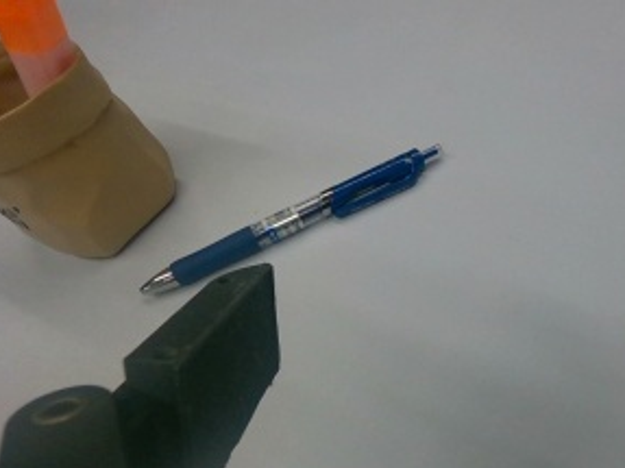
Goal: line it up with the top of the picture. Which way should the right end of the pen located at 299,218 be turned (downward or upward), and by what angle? turn it 24 degrees down
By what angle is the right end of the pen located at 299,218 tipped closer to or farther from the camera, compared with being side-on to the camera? 0 degrees
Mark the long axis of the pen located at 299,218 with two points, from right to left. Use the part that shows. 443,154 and 140,290
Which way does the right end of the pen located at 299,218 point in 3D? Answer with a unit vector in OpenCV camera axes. [0.91, -0.43, 0.00]
